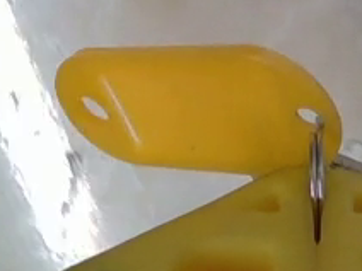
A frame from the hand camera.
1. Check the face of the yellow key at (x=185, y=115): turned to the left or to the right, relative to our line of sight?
to the left
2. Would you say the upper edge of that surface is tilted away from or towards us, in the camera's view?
towards us
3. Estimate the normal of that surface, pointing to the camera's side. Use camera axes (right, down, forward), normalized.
(-0.45, 0.58, -0.68)
